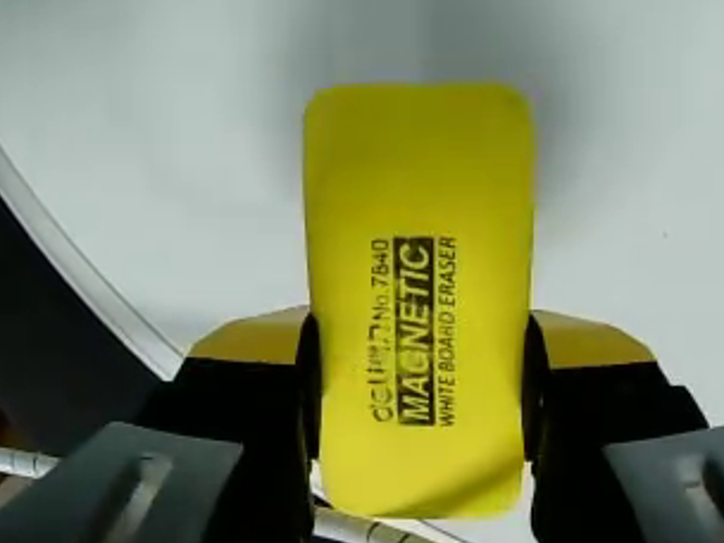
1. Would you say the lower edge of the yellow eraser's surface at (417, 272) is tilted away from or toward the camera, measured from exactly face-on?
away from the camera
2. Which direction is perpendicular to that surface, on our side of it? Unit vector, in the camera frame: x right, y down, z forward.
(-0.14, 0.15, -0.98)
